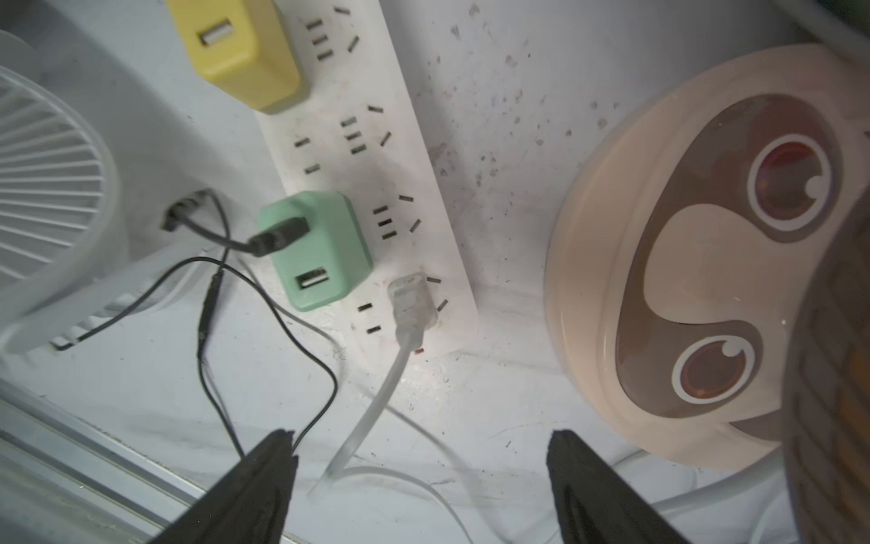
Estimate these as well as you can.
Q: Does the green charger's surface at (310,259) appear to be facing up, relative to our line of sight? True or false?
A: false
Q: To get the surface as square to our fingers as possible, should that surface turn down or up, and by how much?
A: turn it down by 17 deg
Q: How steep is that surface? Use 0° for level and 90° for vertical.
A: 3 deg
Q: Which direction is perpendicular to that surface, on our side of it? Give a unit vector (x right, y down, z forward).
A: x=0.06, y=0.17, z=-0.98
